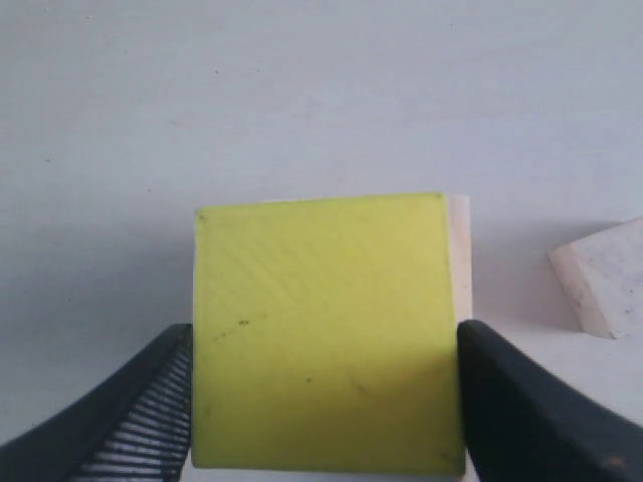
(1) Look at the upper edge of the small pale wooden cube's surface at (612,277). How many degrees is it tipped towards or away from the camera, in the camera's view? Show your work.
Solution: Normal (right, down, forward): [-0.24, -0.10, -0.97]
Result: 2 degrees away
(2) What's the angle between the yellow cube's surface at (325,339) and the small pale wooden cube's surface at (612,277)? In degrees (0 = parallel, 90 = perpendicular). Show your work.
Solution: Normal (right, down, forward): [-0.11, -0.12, -0.99]
Other normal: [-0.24, -0.10, -0.97]
Result: 7 degrees
